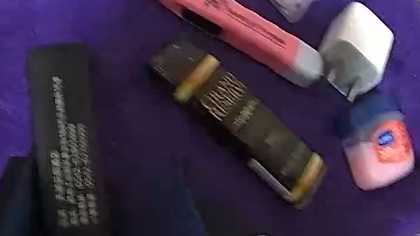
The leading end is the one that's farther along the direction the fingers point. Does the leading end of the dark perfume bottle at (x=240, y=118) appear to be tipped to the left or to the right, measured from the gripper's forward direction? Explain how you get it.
Ends: left (x=161, y=46); right (x=316, y=192)
Axis, right to left (right, down, forward): [-0.73, -0.68, -0.07]
Fingers: [-0.25, -0.39, 0.89]
Result: To the left.
